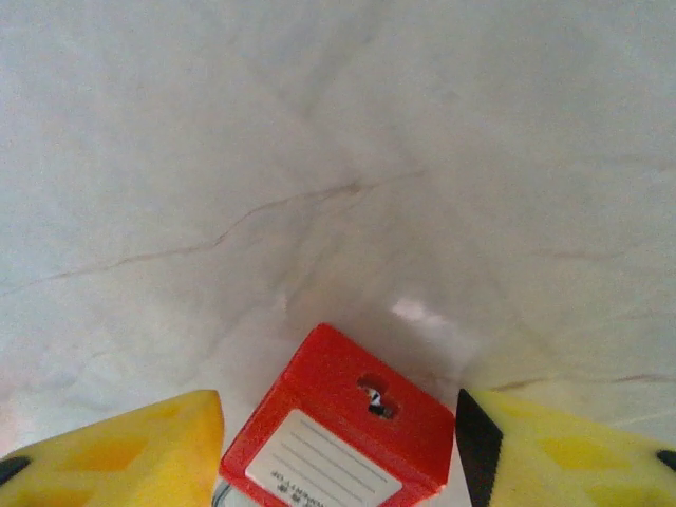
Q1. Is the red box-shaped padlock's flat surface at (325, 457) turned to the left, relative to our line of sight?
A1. Yep

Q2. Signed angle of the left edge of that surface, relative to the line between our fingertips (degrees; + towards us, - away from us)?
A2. -16

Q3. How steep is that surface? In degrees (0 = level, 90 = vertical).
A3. 4°

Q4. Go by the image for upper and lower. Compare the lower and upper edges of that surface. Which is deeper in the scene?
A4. Lower

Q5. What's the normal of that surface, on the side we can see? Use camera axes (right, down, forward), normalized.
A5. x=-0.28, y=0.35, z=-0.89

